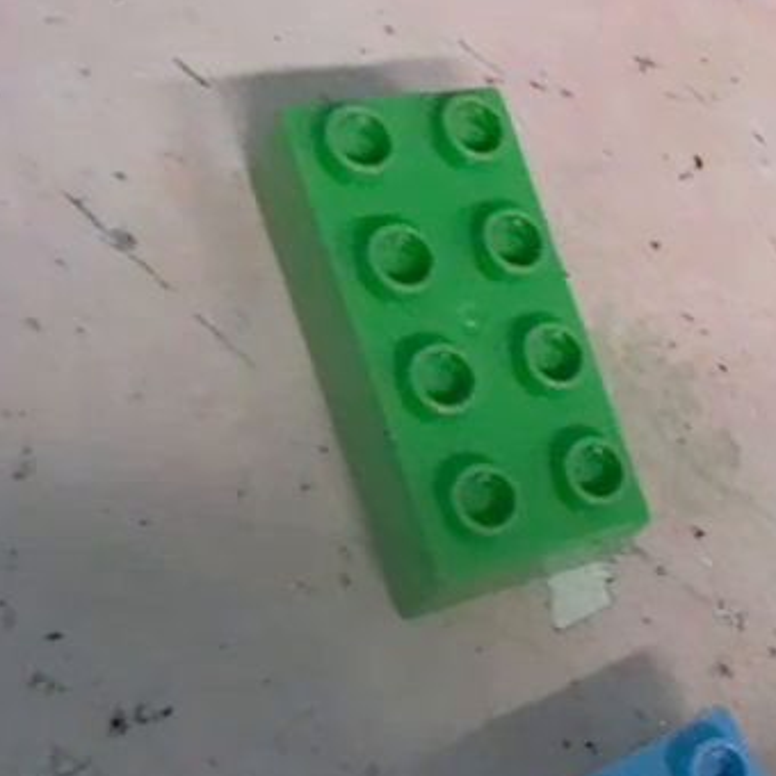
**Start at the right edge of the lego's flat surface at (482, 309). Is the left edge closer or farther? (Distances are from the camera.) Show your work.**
Normal (right, down, forward): x=0.19, y=-0.32, z=-0.93
Result: Closer.

